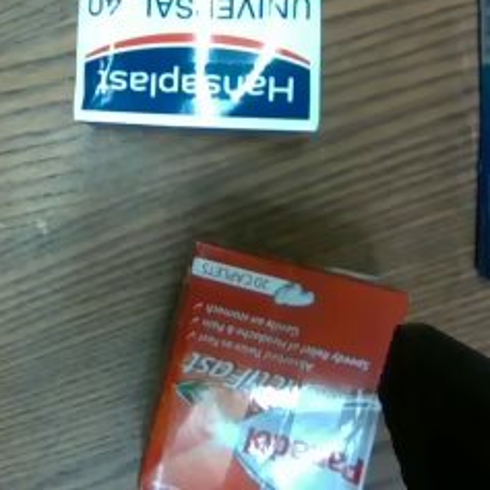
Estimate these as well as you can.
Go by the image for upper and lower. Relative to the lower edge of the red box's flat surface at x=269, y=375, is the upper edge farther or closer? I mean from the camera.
closer
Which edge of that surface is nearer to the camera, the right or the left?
the left edge
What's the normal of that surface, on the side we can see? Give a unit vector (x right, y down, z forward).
[0.14, 0.15, -0.98]
